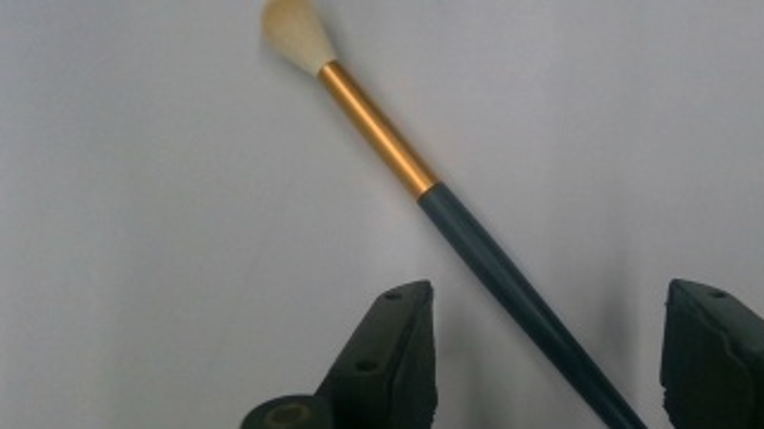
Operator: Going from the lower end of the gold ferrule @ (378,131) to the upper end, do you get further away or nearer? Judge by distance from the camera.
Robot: further away
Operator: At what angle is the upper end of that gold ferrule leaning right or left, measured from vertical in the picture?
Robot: left by 39 degrees
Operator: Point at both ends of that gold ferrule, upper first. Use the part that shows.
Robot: (325,65) and (427,190)
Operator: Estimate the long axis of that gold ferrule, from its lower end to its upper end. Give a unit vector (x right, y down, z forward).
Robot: [-0.61, -0.76, 0.23]
